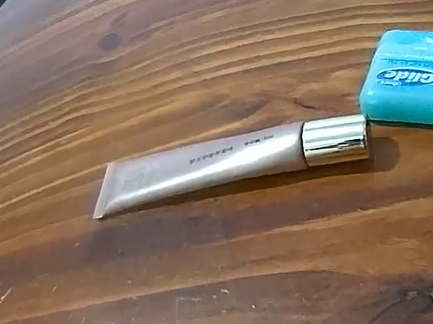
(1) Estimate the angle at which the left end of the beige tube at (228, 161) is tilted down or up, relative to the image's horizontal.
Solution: 13° down
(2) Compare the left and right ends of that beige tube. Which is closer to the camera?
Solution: right
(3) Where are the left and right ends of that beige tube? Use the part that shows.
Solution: (90, 200) and (371, 133)
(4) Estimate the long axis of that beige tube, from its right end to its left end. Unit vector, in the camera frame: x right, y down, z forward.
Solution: [-0.86, 0.17, 0.47]
